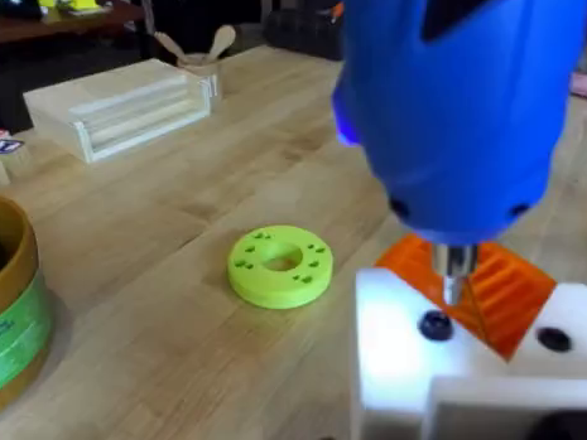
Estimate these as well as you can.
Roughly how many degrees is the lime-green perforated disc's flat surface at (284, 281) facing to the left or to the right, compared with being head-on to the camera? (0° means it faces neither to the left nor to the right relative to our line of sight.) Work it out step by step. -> Normal (right, down, forward): (-0.03, -0.78, -0.62)
Result: To the left by 4°.
